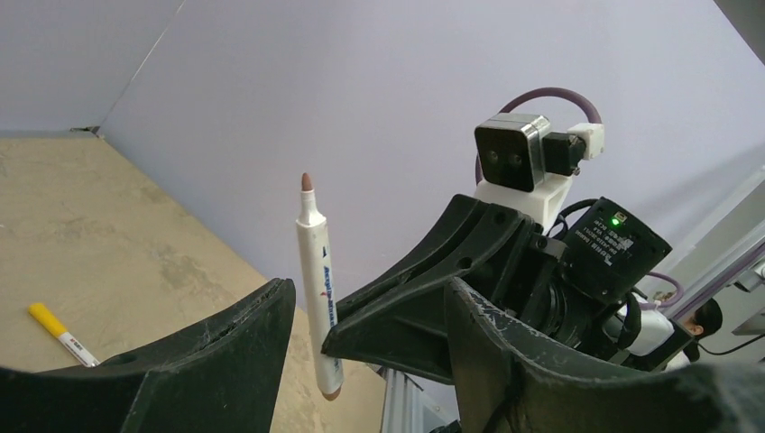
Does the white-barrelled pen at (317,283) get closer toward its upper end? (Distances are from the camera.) yes
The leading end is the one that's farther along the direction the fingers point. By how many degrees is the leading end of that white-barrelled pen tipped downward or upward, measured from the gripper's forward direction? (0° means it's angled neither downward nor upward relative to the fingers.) upward by 61°
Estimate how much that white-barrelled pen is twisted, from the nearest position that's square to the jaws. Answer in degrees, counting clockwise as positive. -2
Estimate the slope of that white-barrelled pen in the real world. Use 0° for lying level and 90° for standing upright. 47°
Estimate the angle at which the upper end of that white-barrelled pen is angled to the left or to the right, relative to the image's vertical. to the left by 5°
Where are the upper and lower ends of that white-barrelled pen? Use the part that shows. (307,173) and (328,400)
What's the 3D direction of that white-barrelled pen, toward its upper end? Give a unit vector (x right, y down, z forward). [-0.03, -0.95, -0.32]
